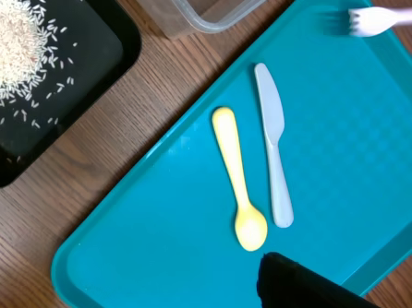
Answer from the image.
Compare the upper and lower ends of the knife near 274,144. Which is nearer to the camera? the upper end
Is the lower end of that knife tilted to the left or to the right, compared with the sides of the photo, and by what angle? 6° to the right
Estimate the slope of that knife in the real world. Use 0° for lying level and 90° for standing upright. 2°
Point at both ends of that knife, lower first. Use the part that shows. 282,227 and 265,62
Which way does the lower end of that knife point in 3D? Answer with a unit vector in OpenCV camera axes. (0.14, 0.96, 0.23)
